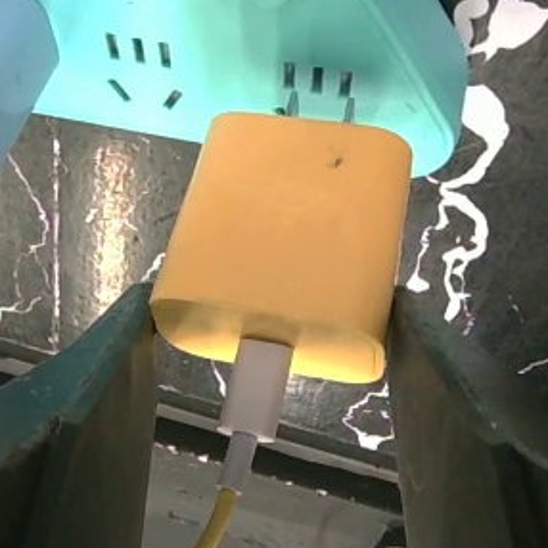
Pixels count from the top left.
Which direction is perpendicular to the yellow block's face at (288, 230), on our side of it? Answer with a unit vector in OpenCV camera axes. (-0.07, -0.39, -0.92)
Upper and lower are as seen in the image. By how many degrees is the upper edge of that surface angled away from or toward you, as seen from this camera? Away from me by 27°
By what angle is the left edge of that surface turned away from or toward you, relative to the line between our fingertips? Away from me by 3°
